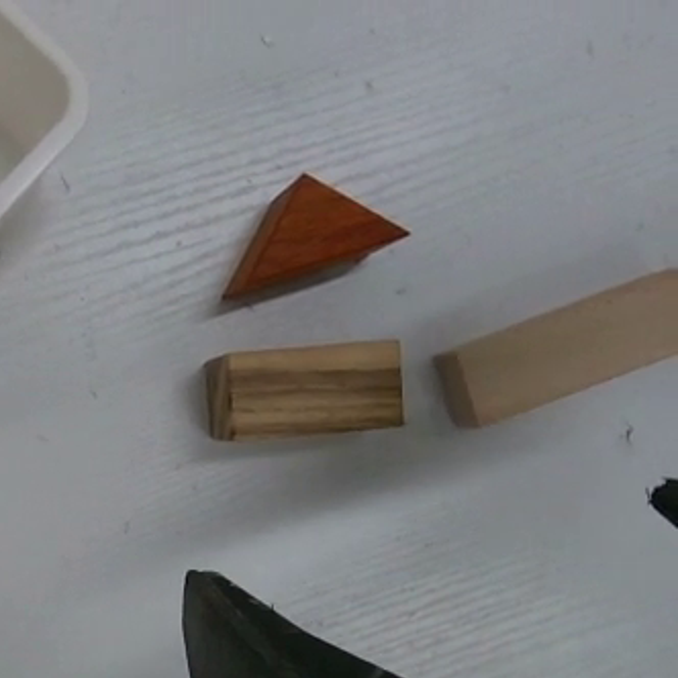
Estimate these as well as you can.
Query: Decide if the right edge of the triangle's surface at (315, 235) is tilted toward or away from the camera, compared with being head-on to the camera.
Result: away
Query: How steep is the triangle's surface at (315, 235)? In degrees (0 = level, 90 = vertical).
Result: 1°
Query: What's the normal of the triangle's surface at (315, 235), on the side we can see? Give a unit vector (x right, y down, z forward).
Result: [0.40, -0.07, -0.91]
